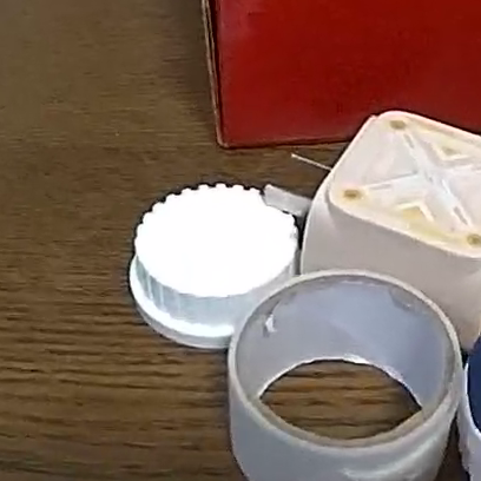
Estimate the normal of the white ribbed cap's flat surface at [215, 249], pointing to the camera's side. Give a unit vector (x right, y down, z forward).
(-0.05, -0.68, -0.73)
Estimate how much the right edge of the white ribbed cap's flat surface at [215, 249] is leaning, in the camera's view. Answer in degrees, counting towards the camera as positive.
5
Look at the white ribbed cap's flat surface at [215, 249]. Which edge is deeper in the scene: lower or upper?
upper
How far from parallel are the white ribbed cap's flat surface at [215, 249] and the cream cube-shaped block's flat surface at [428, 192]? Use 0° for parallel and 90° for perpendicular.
5 degrees
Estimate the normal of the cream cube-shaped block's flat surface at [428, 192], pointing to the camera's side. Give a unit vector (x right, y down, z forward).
(0.03, -0.69, -0.72)
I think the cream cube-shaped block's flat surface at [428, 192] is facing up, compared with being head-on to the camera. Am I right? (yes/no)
yes
